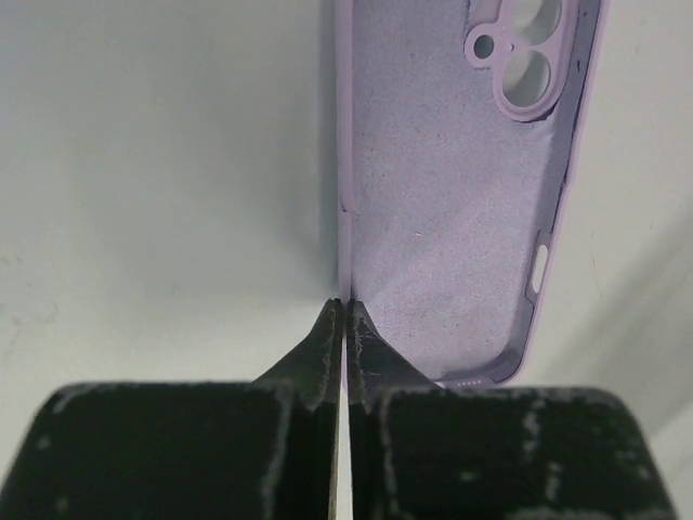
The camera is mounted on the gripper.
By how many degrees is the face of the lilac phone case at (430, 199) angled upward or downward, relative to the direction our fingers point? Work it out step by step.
Normal (right, down, forward): [0.28, 0.45, -0.85]
Fingers: [0.00, -0.77, 0.63]
Result: 22 degrees up.
